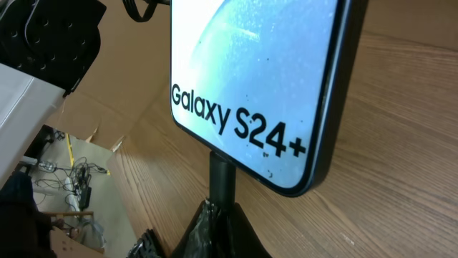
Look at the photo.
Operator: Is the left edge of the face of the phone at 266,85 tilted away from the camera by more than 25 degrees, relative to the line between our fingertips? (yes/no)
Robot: Yes.
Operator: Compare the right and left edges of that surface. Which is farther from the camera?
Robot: Left.
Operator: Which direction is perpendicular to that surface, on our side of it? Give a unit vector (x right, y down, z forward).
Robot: [-0.72, 0.12, -0.69]
